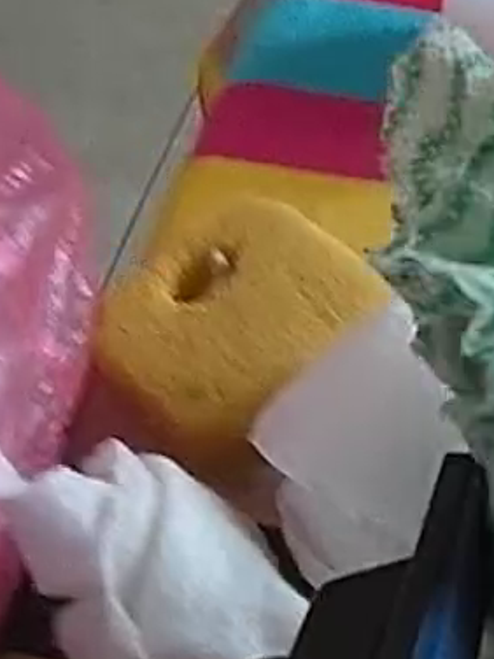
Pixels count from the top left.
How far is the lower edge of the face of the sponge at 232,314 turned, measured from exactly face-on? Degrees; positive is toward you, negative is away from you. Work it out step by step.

Normal (right, down, forward): (-0.05, -0.62, -0.78)
Result: 39

